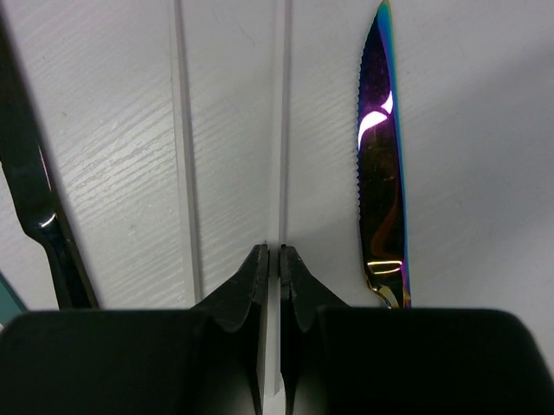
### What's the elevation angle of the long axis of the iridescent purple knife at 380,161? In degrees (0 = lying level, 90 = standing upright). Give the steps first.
Ends: upper 376,2; lower 383,307
Axis, lower to upper (right, down, forward): (-0.06, -0.99, -0.14)
Up: (-0.02, 0.16, -0.99)
Result: 1 degree

